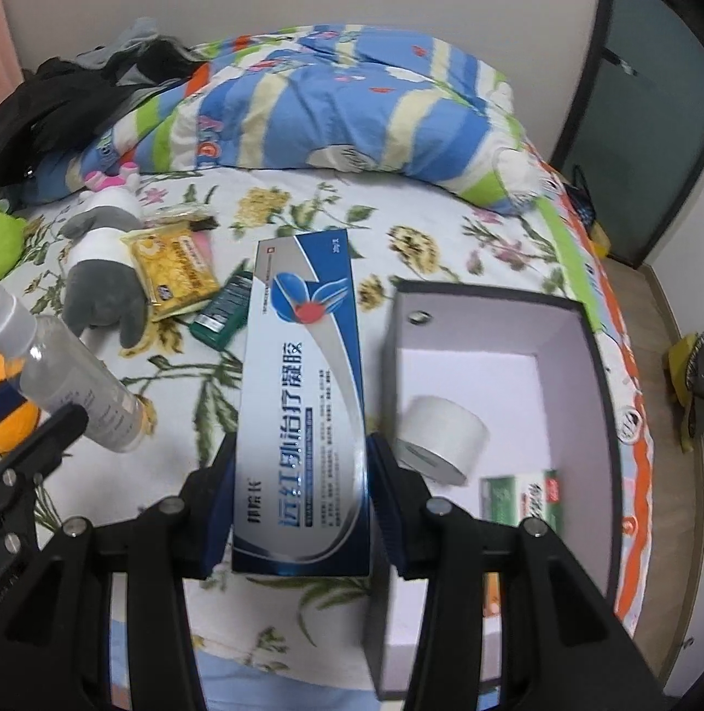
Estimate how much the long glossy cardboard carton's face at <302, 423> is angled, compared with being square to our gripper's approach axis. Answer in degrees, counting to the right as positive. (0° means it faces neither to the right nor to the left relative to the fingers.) -13
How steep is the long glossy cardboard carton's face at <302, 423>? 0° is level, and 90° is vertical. 6 degrees
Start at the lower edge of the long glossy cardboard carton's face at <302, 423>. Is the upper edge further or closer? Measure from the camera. Further
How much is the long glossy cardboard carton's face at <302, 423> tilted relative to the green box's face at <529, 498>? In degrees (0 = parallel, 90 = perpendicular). 6 degrees
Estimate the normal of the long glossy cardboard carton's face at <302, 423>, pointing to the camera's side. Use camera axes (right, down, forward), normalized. (-0.04, -0.47, -0.88)
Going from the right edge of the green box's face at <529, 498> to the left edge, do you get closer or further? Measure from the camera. Closer
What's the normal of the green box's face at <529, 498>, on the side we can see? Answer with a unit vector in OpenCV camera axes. (0.07, -0.46, -0.89)
